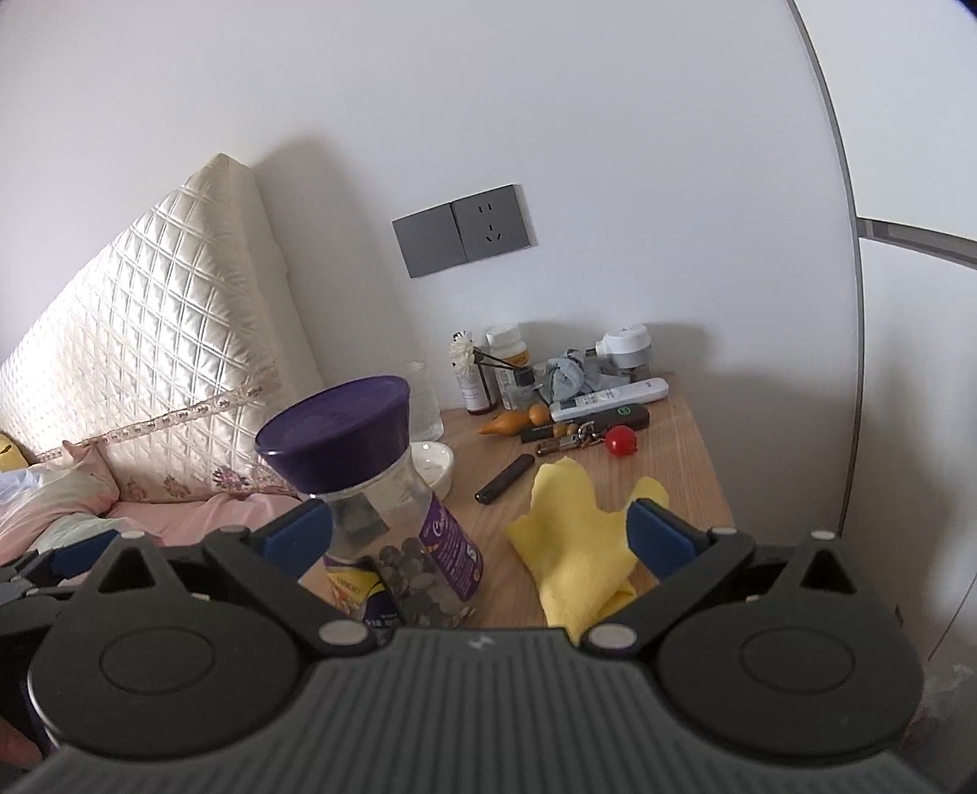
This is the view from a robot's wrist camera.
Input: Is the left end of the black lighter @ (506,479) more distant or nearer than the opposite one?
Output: nearer
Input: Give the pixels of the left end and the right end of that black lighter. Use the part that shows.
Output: (478,504) and (533,454)
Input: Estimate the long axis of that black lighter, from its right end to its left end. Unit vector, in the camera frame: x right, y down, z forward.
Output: [-0.61, 0.43, -0.67]
